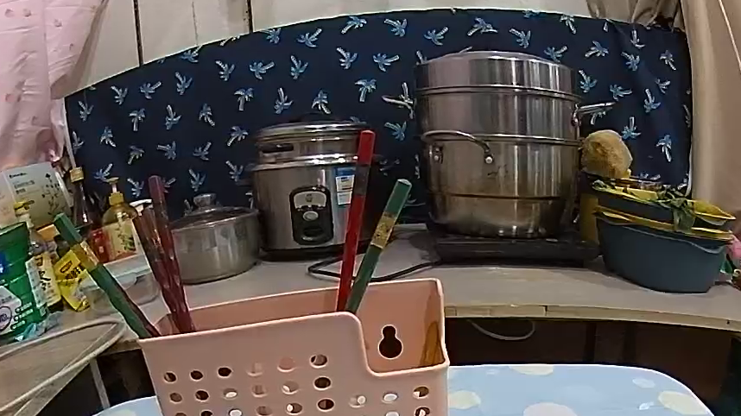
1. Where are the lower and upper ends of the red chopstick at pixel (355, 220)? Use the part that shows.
(341, 312) and (369, 129)
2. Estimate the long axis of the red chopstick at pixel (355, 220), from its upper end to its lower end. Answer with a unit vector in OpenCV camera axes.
[-0.15, 0.99, 0.05]
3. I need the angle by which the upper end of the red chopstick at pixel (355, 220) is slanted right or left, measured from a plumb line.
14 degrees right
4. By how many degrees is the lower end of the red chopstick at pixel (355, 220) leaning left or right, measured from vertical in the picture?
9 degrees left
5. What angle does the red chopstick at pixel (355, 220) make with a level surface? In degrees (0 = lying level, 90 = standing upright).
75 degrees
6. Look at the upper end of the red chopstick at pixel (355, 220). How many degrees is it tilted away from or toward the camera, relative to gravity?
3 degrees away from the camera
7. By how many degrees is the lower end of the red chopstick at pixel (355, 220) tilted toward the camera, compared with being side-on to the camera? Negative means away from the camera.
-4
